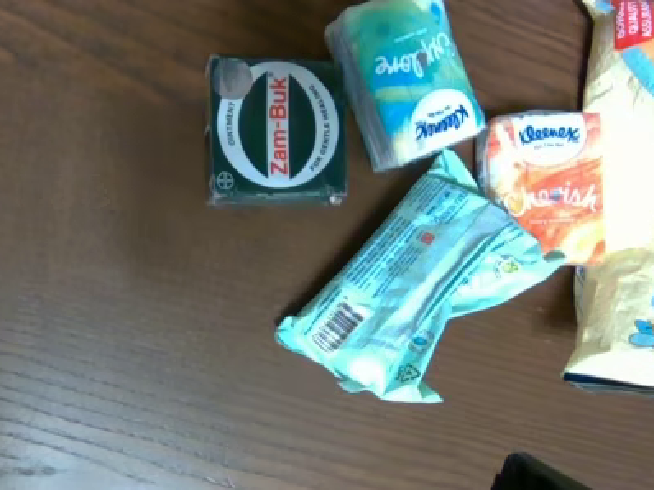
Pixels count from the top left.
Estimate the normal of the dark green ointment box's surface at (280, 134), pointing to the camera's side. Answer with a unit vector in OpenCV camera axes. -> [0.29, -0.05, -0.96]
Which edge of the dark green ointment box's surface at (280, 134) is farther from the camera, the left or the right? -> The right edge.
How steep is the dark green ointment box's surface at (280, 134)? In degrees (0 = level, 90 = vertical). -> 1 degree.
